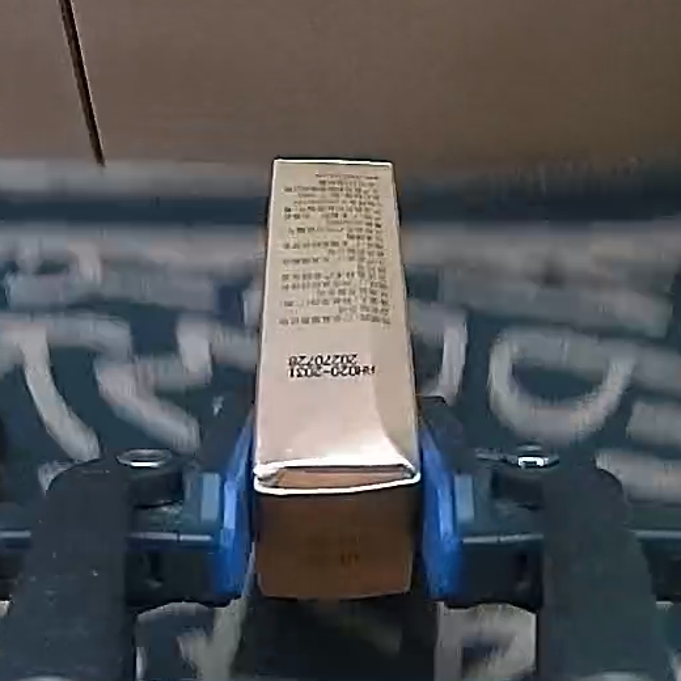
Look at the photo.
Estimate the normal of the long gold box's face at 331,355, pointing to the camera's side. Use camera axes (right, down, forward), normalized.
(0.00, -0.78, -0.63)
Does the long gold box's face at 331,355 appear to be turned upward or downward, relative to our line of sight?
upward
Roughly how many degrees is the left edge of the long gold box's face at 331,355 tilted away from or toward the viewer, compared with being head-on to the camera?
away from the viewer by 1°
